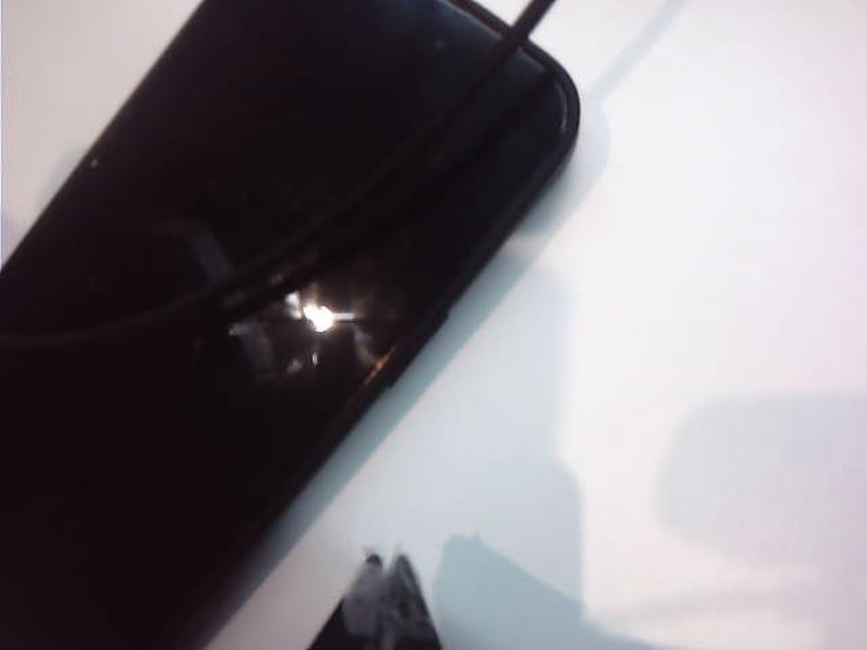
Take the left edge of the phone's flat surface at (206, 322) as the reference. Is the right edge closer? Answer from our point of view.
Yes.
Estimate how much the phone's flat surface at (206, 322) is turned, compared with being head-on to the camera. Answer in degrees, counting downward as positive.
-8
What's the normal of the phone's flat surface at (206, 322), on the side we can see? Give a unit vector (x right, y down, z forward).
x=-0.20, y=-0.12, z=-0.97
